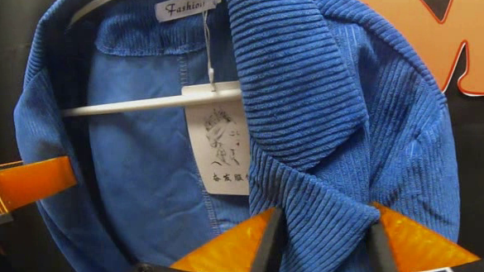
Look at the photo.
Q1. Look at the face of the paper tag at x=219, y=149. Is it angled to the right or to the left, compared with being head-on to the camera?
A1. left

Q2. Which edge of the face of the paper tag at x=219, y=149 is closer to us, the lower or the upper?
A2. upper

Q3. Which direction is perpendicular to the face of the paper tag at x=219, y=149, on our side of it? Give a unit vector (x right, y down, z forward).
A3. [-0.37, 0.32, -0.87]

